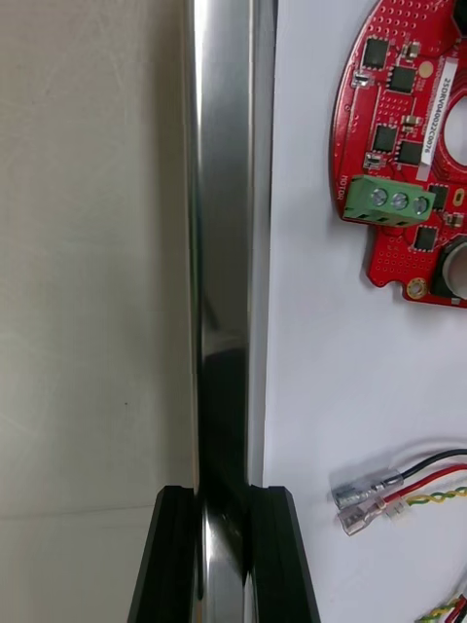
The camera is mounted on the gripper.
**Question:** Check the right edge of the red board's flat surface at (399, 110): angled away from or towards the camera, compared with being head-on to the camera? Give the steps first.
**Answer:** Normal (right, down, forward): x=0.13, y=0.28, z=-0.95
Result: away from the camera

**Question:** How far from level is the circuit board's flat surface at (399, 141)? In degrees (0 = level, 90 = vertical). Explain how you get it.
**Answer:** Normal (right, down, forward): x=0.12, y=0.28, z=-0.95
Up: x=0.15, y=0.29, z=-0.95
Result: 2 deg

